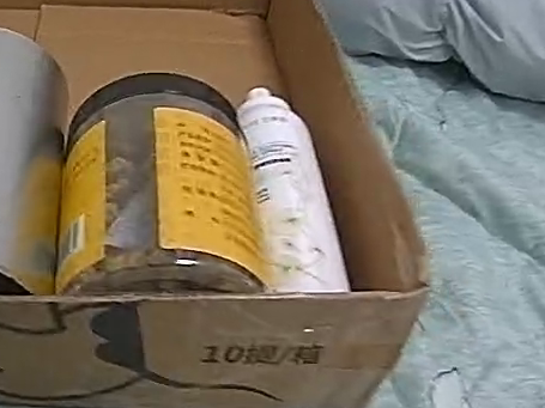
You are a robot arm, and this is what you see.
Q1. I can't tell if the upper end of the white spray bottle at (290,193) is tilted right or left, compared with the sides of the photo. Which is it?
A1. Left

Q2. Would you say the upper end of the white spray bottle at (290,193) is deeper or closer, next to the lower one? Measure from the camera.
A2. Deeper

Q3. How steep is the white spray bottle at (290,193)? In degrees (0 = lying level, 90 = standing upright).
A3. 2°

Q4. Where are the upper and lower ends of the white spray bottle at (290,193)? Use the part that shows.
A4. (262,85) and (314,301)

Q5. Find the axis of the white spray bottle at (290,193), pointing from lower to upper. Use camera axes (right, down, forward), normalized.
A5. x=-0.14, y=-0.68, z=0.72

